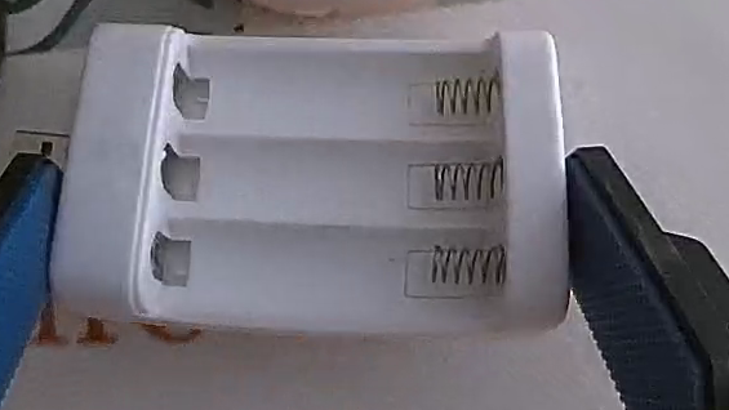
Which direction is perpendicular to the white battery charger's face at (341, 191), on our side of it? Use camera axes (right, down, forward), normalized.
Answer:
(-0.03, -0.16, -0.99)
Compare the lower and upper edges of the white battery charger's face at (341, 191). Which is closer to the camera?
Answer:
the lower edge
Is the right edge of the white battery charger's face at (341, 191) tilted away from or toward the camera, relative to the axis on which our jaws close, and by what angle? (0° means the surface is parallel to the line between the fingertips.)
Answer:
6° toward the camera
